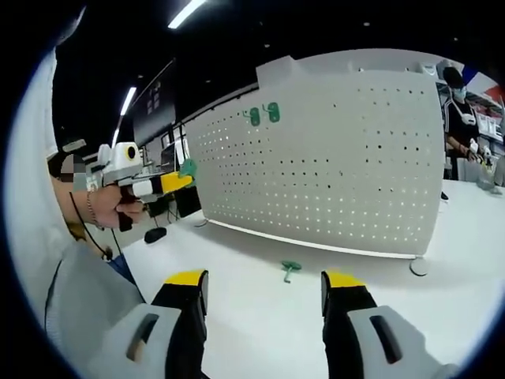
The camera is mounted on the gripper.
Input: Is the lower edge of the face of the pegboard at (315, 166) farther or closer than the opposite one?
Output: farther
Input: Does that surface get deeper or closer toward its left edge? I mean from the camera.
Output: deeper
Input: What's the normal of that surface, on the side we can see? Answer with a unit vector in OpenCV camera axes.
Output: (-0.61, 0.30, -0.74)
